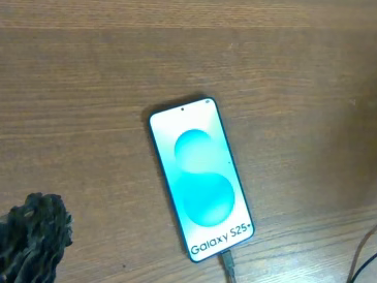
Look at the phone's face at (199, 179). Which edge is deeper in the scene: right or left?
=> right
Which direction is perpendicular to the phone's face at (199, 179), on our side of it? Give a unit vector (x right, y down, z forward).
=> [0.22, 0.00, -0.98]
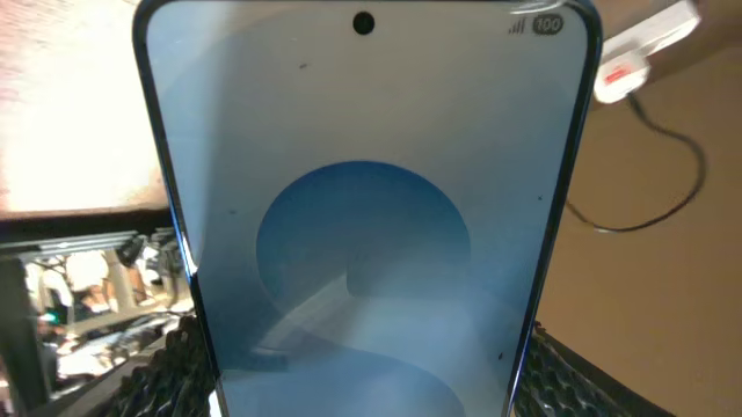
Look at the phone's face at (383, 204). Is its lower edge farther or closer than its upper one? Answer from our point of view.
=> farther
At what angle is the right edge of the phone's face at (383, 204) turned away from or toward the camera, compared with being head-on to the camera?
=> 0°
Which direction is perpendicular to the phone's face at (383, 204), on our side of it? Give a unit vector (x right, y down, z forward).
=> [-0.02, 0.40, -0.92]
